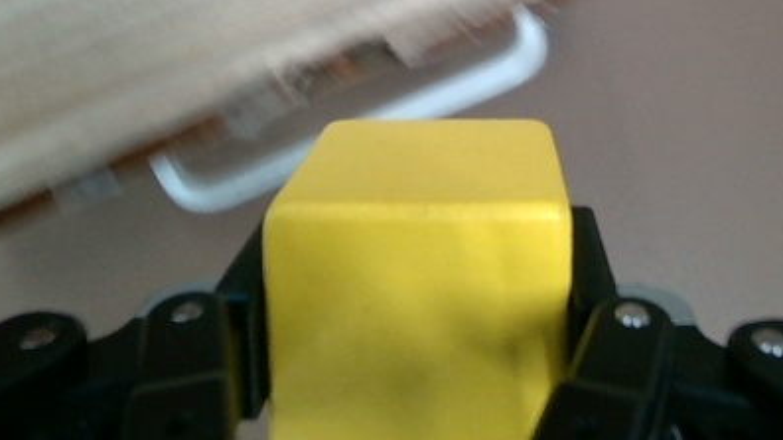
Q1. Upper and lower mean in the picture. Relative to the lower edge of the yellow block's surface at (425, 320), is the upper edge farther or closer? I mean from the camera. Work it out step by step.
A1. Normal (right, down, forward): (-0.10, 0.37, -0.92)
Result: closer

